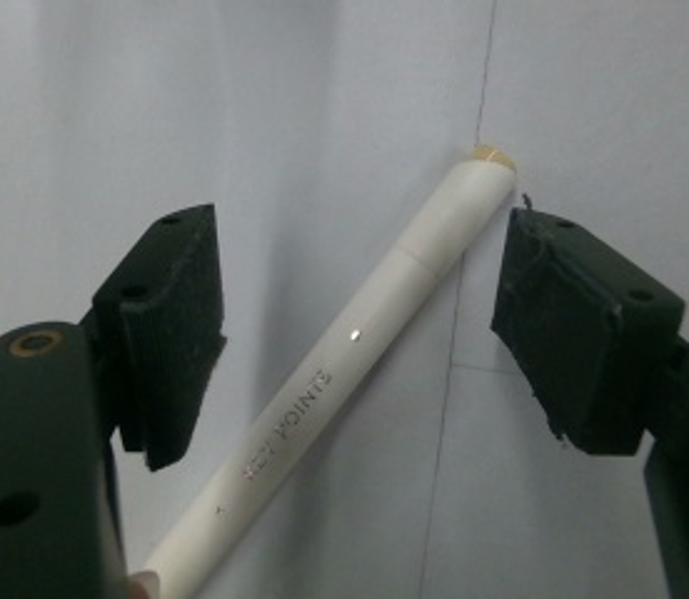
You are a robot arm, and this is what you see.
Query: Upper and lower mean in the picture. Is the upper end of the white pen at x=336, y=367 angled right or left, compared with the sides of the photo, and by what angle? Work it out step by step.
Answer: Ends: upper x=501, y=153; lower x=156, y=598
Result: 38 degrees right.
